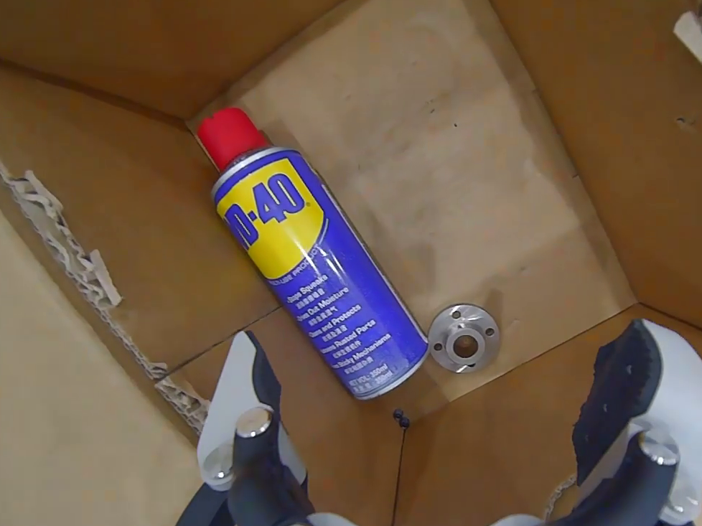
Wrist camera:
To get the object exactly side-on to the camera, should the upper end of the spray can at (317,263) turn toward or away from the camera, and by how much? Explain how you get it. Ends: upper (215,112); lower (400,383)
Axis, lower to upper (right, down, forward): [-0.54, -0.84, 0.02]
Result: Turn it toward the camera by 4°.
